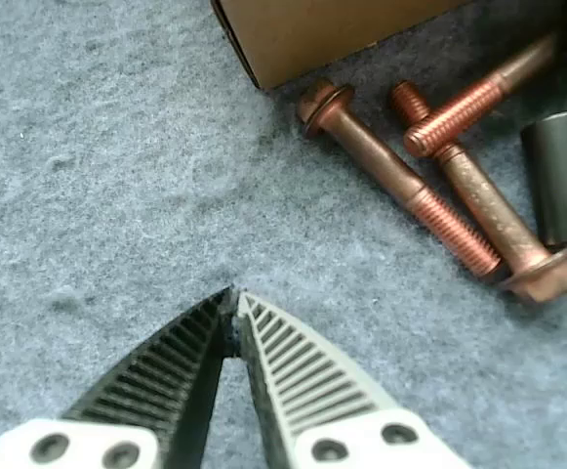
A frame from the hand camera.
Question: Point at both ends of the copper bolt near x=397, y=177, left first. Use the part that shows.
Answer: x=308, y=90 and x=493, y=271

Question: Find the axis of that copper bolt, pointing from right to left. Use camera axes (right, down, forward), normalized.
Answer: [-0.67, -0.73, 0.14]

